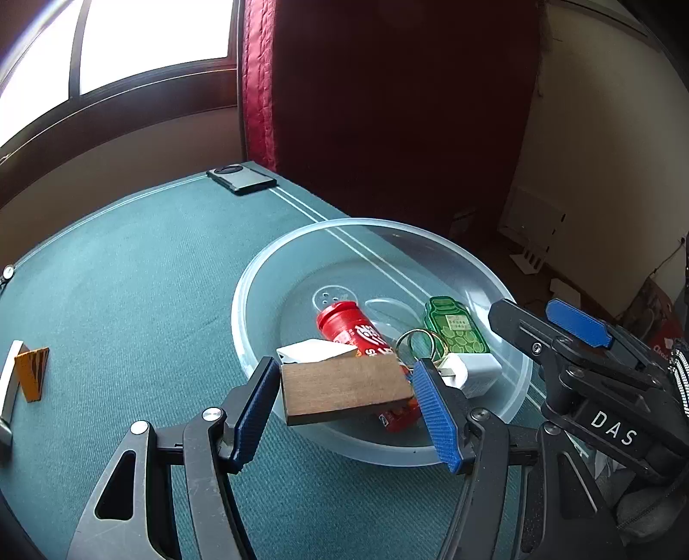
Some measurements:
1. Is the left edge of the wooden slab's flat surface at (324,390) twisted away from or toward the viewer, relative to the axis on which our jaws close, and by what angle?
Toward the viewer by 1 deg
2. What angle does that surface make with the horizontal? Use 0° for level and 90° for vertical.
4 deg
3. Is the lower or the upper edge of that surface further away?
The upper edge
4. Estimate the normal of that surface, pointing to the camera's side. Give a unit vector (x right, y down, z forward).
x=0.04, y=-0.74, z=-0.67
